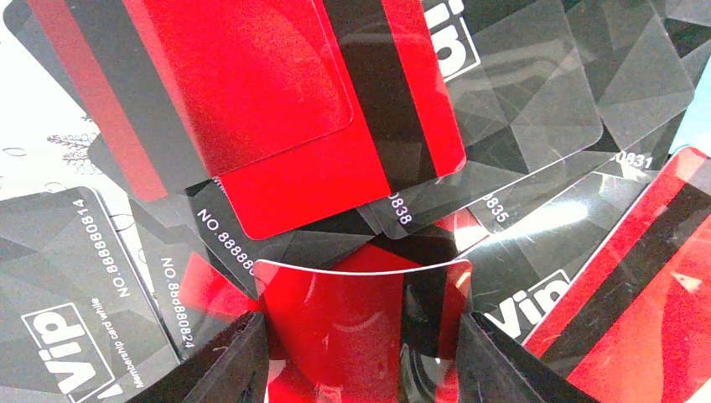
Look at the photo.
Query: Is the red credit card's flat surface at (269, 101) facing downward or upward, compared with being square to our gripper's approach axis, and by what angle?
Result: up by 8°
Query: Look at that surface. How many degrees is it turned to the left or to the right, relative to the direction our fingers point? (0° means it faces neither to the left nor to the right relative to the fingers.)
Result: 0°
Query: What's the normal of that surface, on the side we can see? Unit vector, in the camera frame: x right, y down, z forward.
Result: (-0.02, 0.29, -0.96)
